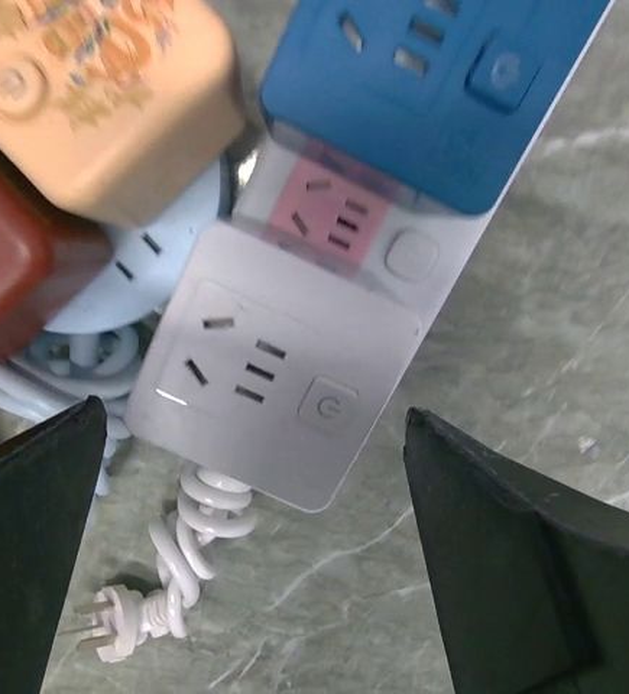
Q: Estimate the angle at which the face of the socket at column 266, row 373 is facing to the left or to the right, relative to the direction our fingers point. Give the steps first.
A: Normal (right, down, forward): (0.01, 0.24, -0.97)
Fingers: (-0.03, -0.77, 0.64)
Result: 3° to the left
